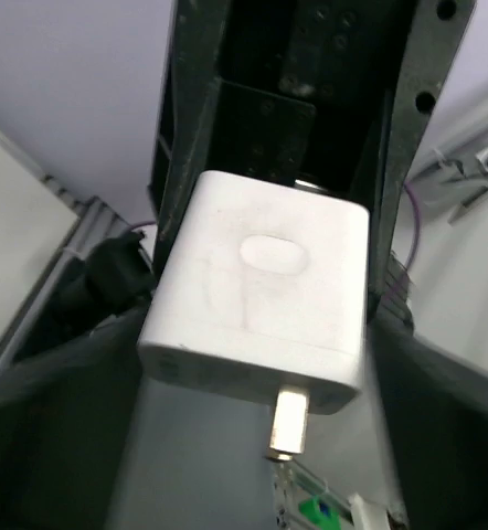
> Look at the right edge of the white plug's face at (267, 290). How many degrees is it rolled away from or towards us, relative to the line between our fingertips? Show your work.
Normal (right, down, forward): x=0.11, y=-0.49, z=-0.86
Line between the fingertips: x=1.00, y=0.01, z=-0.09
Result: Away from us by 10 degrees.
